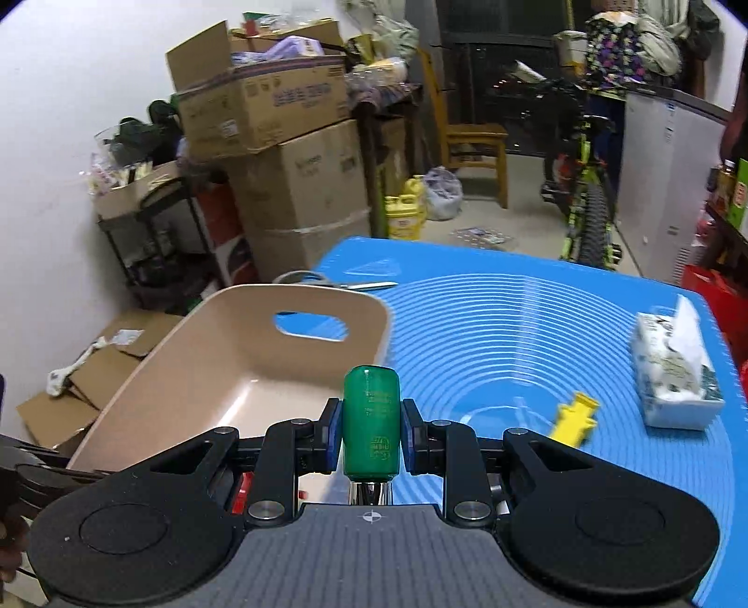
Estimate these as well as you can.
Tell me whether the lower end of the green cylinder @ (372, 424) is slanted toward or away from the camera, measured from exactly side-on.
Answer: toward the camera
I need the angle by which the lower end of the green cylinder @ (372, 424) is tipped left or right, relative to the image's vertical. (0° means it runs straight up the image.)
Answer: 0 deg
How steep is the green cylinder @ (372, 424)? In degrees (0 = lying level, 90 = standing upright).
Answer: 18 deg
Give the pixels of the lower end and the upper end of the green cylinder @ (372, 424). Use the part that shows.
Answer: (372, 481) and (372, 365)
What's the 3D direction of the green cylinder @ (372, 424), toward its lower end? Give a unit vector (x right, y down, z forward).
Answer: (0.01, 0.82, -0.58)
